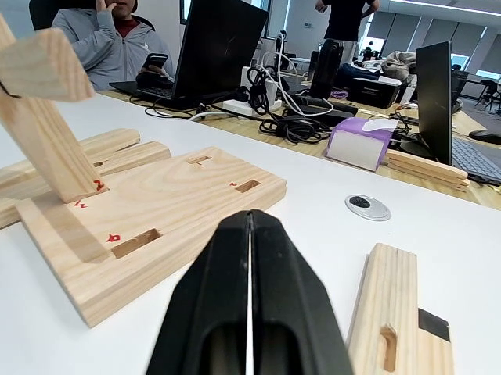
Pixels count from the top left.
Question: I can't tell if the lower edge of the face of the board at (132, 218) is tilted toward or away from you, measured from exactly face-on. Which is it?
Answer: toward

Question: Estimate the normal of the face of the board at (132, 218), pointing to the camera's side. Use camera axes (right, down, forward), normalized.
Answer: (0.11, -0.86, -0.51)

